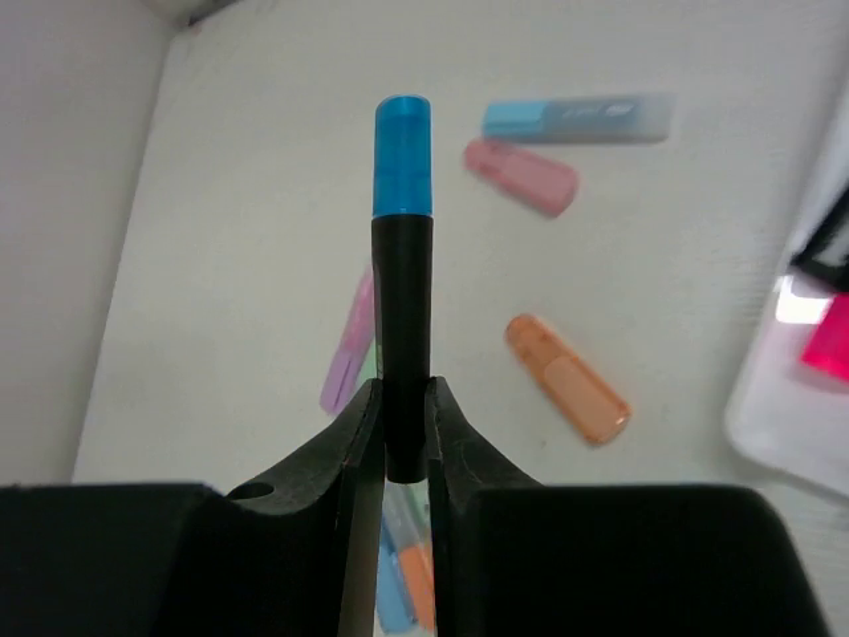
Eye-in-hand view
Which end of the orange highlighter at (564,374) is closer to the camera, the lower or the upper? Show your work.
Ends: upper (514,318); lower (616,435)
Axis, lower to upper (right, down, forward): (-0.49, -0.67, 0.55)
Result: the lower end
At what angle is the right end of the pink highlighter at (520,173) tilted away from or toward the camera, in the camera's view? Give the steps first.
Ends: right (573,199); left (467,147)
Axis, left to right (right, down, forward): (0.64, 0.52, -0.57)
Result: toward the camera by 35 deg
